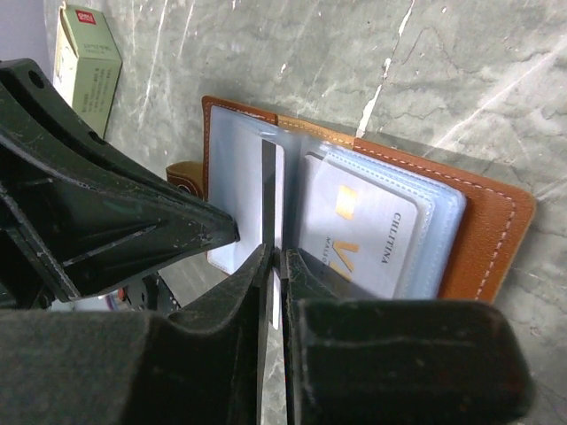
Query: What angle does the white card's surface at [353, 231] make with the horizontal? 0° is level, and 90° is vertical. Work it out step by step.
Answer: Normal (right, down, forward): [-0.80, 0.15, -0.58]
Up: [-0.74, 0.20, -0.64]
Result: 6°.
